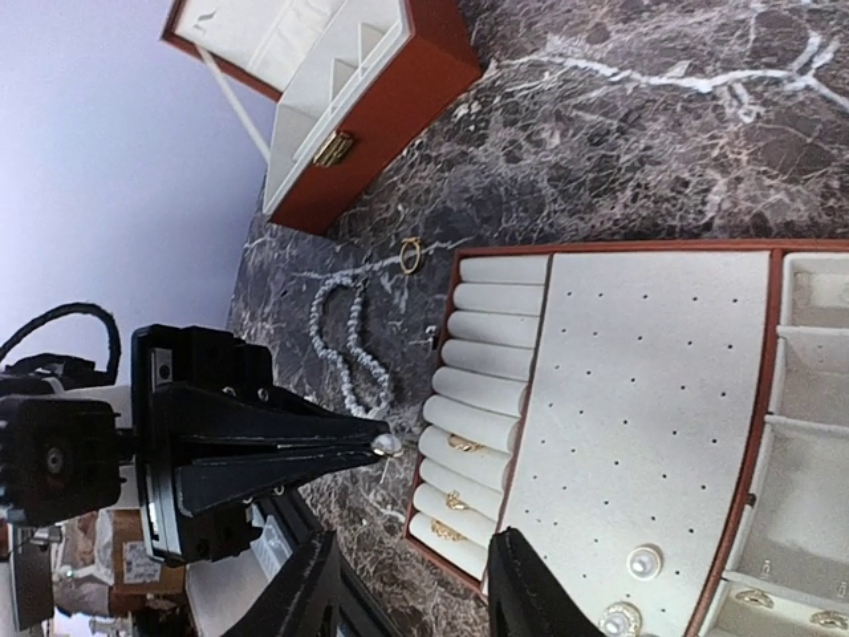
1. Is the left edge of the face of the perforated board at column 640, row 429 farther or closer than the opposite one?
Farther
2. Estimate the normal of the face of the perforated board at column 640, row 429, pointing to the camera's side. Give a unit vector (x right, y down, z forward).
[-0.78, -0.18, -0.60]
